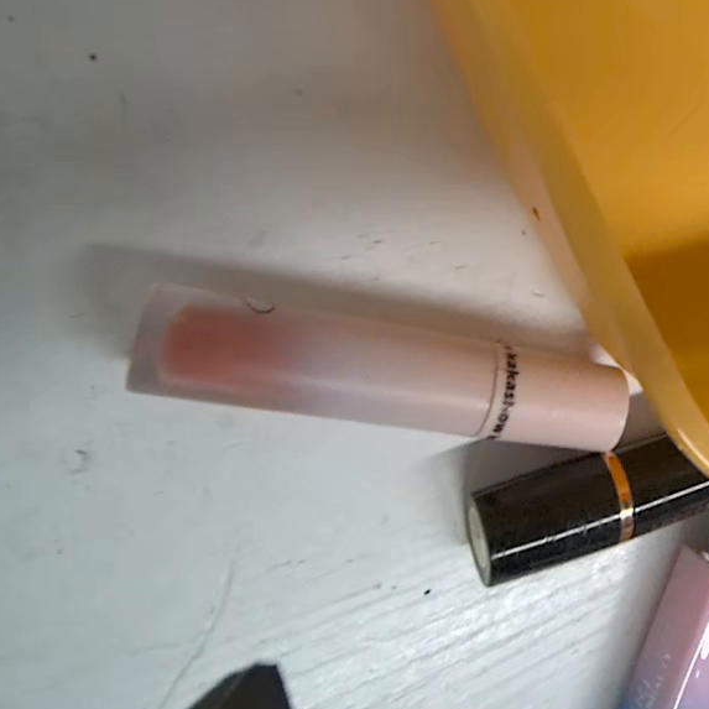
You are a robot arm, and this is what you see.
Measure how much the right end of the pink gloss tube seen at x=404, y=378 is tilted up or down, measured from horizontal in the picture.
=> down by 9°
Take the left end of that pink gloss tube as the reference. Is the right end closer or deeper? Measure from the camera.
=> deeper
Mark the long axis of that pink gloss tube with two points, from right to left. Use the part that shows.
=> x=628, y=412 and x=135, y=337
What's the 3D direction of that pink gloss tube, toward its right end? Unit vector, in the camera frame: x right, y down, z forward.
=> [0.98, 0.19, 0.10]
